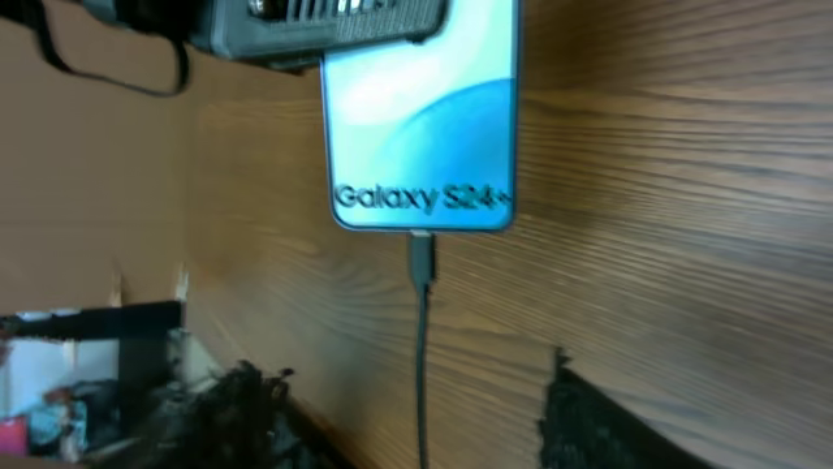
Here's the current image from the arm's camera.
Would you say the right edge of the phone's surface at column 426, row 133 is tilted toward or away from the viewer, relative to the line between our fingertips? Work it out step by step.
Normal (right, down, forward): x=-0.21, y=0.24, z=-0.95
Line between the fingertips: x=1.00, y=0.01, z=0.00
Result: Toward the viewer.

